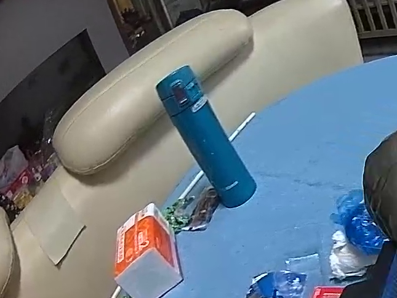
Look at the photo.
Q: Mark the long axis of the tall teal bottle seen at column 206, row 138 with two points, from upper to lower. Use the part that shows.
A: column 172, row 72 and column 245, row 201
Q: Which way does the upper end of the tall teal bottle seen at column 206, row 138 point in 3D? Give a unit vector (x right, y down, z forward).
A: x=-0.51, y=-0.79, z=-0.34
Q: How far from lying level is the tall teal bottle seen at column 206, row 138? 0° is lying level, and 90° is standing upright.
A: 88°
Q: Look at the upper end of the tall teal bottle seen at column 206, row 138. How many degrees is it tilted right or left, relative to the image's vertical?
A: 29° left
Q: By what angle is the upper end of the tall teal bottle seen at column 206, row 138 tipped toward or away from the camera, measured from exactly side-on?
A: 20° toward the camera
